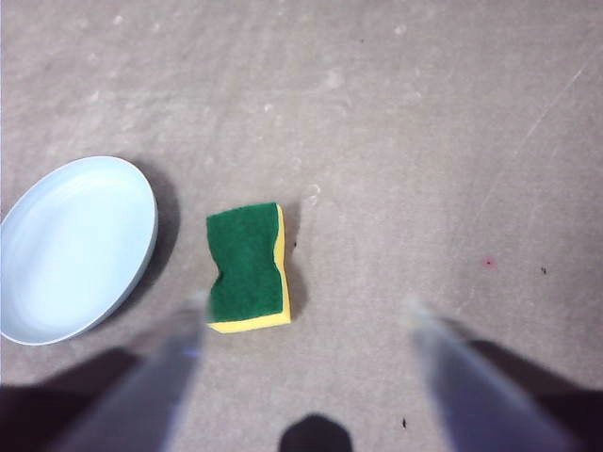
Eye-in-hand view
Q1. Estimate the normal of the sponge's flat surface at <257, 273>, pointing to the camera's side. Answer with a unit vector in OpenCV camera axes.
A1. (-0.31, -0.35, -0.88)

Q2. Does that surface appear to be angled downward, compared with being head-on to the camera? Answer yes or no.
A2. no

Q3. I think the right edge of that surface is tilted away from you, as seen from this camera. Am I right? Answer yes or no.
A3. no

